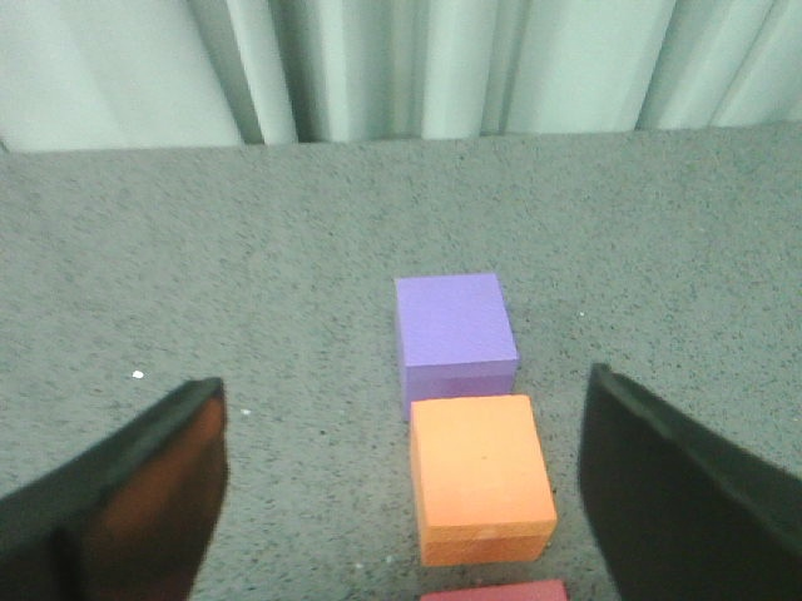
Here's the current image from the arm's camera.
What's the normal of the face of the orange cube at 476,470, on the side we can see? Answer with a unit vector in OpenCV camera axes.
(-0.01, -0.63, -0.78)

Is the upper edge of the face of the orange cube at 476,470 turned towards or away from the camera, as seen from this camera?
Away

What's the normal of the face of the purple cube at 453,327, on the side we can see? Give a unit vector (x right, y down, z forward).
(0.00, -0.61, -0.79)

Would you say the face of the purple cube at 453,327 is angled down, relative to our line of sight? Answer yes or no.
No

